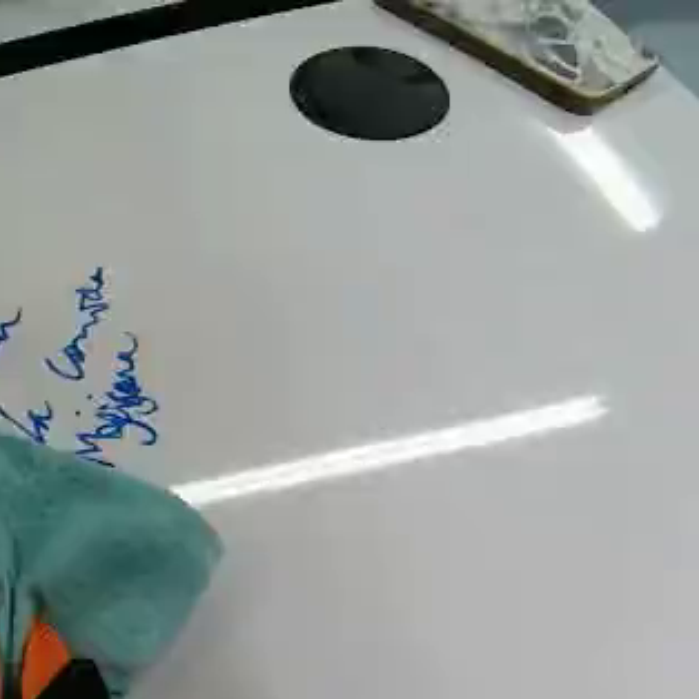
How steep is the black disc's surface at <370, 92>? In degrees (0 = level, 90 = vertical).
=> 1°
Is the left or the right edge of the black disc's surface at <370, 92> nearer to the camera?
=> Left
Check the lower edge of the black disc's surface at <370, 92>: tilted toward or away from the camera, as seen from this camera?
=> Toward
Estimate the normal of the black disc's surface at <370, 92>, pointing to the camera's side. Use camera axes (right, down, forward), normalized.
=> [0.37, -0.61, -0.70]
